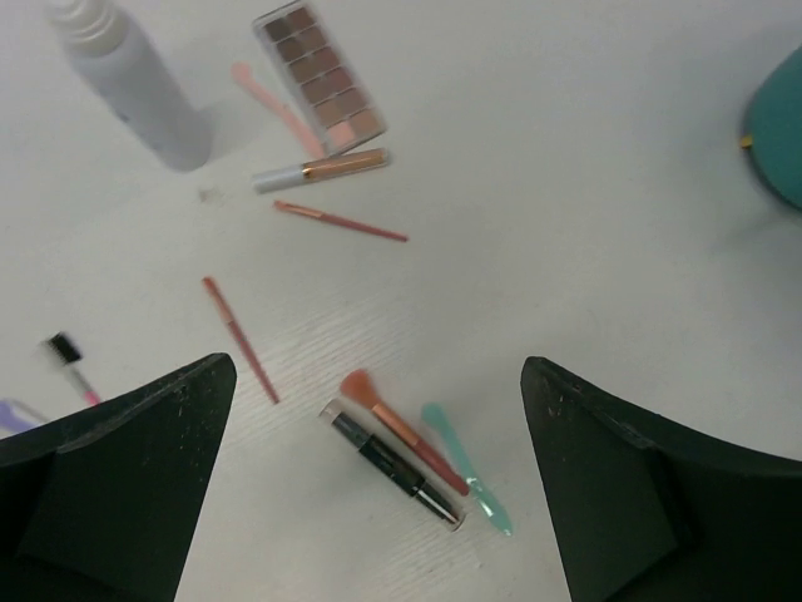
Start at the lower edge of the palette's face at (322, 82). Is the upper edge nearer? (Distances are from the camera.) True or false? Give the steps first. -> Normal (right, down, forward): [0.05, -0.16, -0.99]
Result: false
